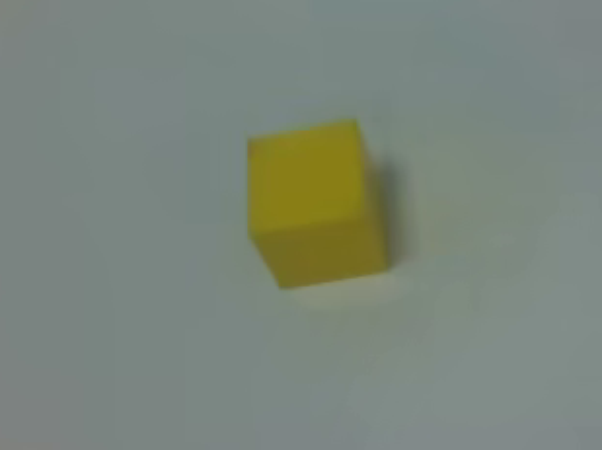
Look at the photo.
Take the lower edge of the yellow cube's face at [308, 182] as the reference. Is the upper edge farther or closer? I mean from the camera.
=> farther
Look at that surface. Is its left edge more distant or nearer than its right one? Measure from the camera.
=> more distant
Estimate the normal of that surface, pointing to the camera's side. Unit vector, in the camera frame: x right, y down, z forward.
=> [-0.26, -0.55, -0.79]
